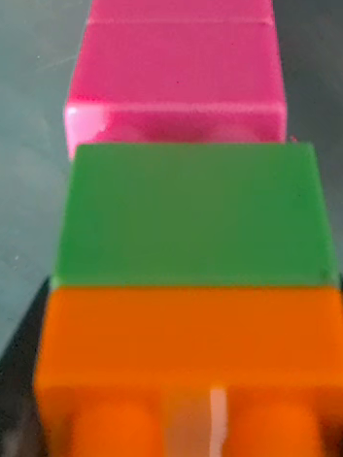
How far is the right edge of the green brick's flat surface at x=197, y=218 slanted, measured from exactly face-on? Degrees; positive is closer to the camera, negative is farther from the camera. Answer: -5
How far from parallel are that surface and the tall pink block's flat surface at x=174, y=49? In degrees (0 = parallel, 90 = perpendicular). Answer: 5°
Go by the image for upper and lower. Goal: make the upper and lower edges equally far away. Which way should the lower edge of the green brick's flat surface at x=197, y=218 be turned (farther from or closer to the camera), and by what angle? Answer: Turn it 30° farther from the camera
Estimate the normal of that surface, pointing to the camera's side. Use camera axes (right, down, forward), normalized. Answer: [0.05, -0.49, -0.87]
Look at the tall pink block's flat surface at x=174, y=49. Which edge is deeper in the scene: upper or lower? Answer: The upper edge
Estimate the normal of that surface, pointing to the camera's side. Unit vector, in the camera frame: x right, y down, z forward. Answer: [0.06, -0.57, -0.82]
